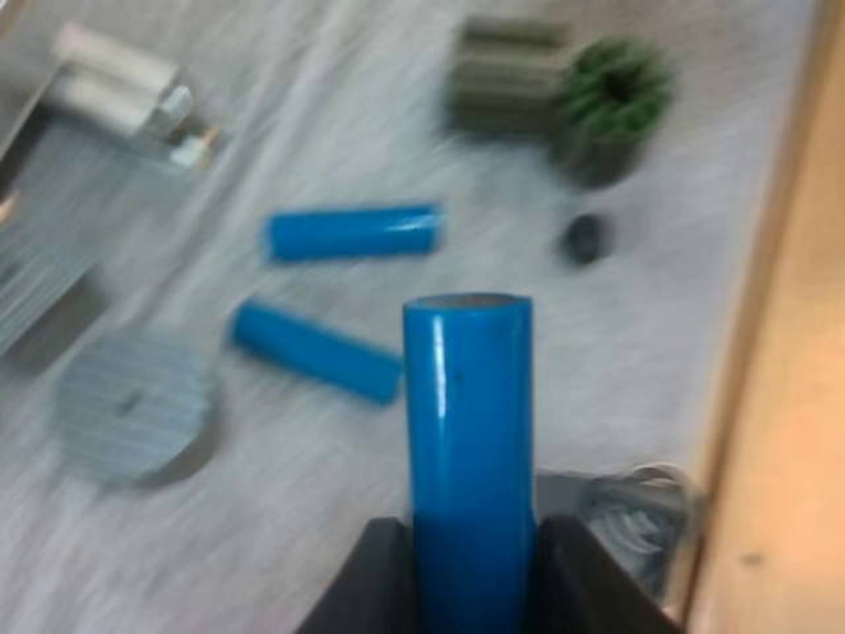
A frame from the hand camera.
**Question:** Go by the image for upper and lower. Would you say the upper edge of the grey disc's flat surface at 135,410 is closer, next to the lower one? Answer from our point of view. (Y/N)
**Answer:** N

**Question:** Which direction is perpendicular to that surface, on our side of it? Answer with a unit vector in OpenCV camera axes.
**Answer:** x=0.03, y=-0.28, z=-0.96

